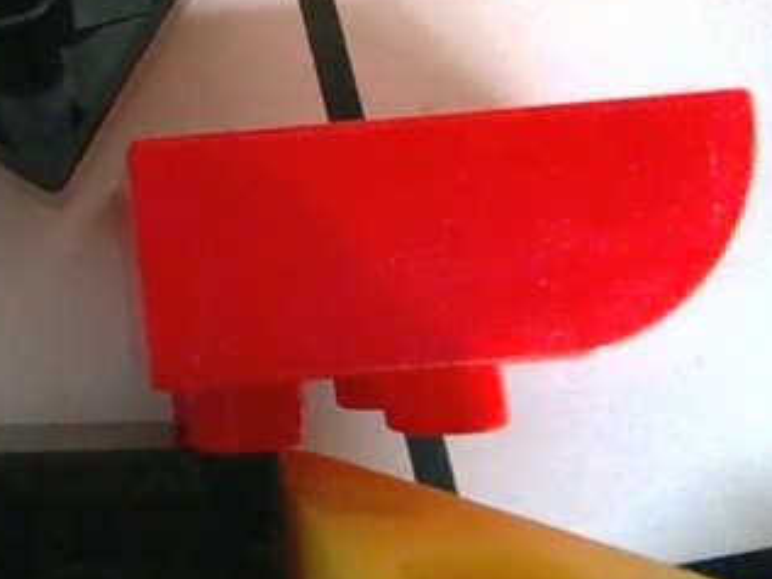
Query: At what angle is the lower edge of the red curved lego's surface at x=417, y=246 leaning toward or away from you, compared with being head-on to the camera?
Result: 3 degrees toward.
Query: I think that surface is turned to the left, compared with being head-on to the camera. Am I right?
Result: No.
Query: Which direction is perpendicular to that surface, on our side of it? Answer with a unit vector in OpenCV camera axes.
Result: (0.27, -0.01, -0.96)
